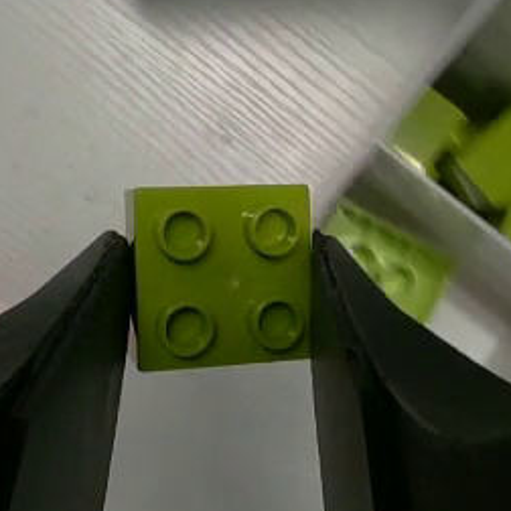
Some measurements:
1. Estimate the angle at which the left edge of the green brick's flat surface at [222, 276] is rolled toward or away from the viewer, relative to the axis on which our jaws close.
toward by 10°
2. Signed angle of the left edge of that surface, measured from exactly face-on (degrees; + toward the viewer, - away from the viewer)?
8
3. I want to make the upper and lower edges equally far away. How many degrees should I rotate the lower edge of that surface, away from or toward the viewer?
turn it toward the viewer by 5°
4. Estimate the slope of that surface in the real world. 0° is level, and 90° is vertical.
10°
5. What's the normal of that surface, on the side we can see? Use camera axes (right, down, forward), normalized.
(0.18, 0.06, -0.98)
